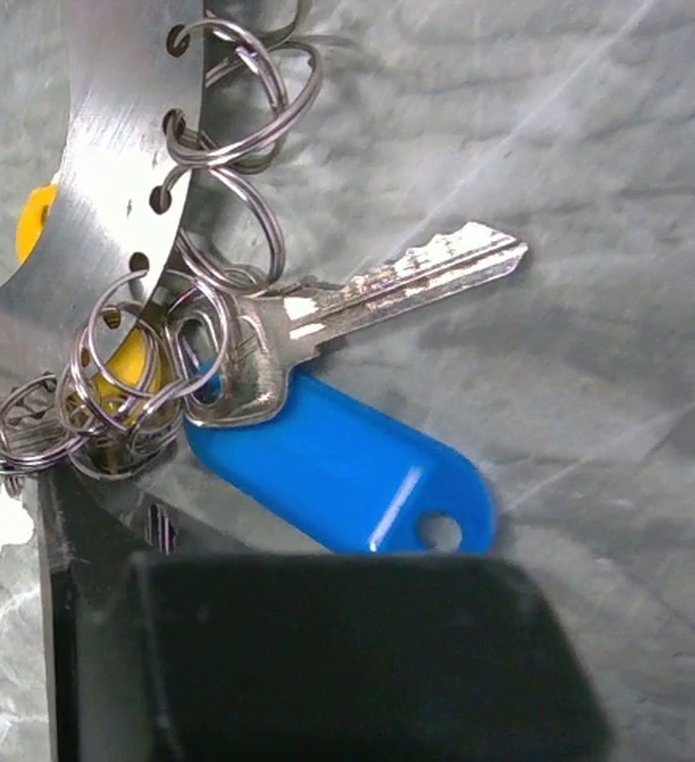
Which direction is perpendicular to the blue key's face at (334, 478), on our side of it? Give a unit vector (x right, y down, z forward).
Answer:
x=-0.32, y=0.13, z=-0.94
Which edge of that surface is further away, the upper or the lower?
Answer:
The lower edge.
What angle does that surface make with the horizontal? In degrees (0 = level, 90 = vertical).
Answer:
7°.
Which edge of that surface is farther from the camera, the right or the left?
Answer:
The left edge.
